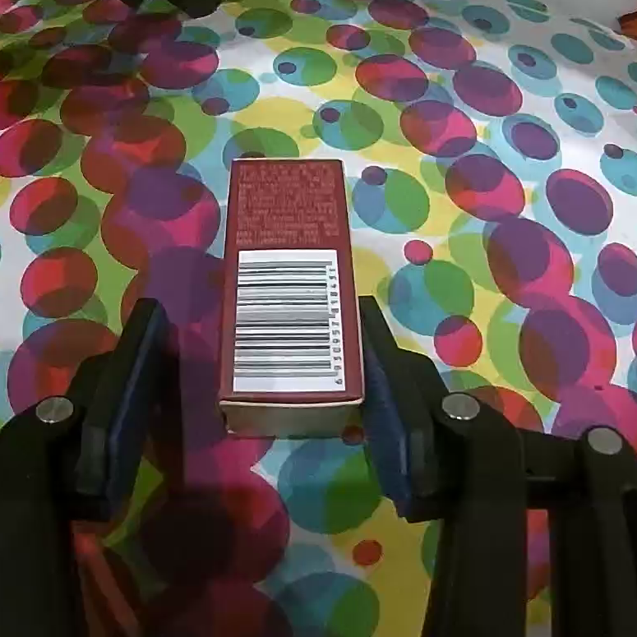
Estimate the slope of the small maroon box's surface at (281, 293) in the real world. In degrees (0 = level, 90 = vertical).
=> 2 degrees.
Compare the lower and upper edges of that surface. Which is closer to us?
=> Lower.
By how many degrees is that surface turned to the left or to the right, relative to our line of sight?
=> 1 degree right.
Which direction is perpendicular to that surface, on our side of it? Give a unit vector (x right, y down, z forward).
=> (0.08, -0.42, -0.90)
